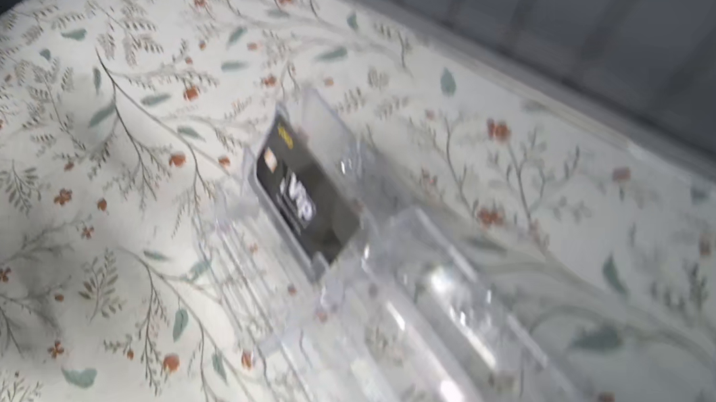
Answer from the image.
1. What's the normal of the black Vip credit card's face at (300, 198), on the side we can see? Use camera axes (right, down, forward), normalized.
x=-0.68, y=0.19, z=-0.71
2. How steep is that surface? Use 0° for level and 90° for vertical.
65 deg
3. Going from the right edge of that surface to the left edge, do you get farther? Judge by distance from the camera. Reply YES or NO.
YES
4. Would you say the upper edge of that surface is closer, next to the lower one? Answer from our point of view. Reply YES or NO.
YES
